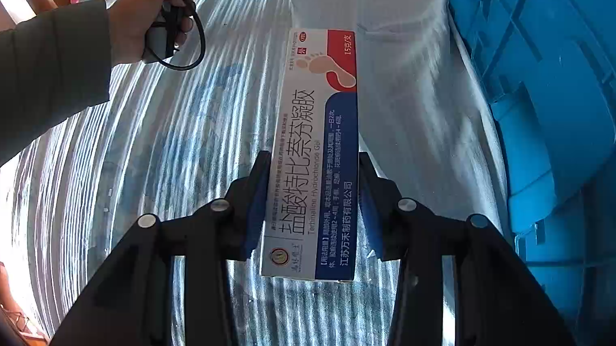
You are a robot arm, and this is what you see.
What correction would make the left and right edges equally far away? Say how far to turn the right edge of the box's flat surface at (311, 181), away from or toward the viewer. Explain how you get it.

Normal (right, down, forward): (0.00, -0.20, -0.98)
Result: turn it toward the viewer by 1°

